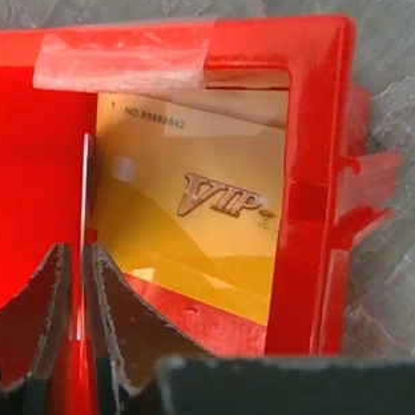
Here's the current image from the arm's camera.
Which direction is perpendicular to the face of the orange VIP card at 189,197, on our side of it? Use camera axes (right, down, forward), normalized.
[-0.41, 0.11, -0.91]

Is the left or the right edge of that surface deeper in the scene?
the left edge

